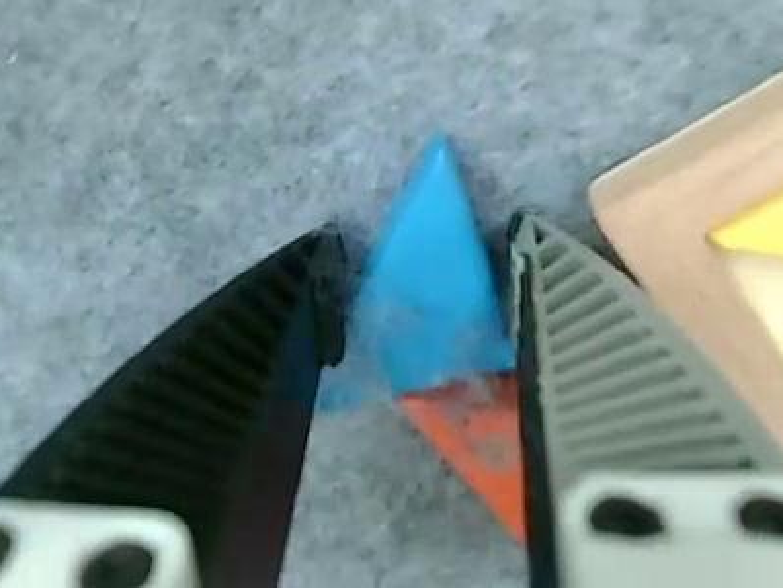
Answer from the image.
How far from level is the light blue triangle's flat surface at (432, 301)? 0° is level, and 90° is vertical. 10°
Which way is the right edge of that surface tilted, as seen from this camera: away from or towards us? towards
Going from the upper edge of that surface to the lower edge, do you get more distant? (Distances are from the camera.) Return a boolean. true
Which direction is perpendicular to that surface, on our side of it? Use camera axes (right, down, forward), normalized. x=-0.18, y=0.46, z=-0.87
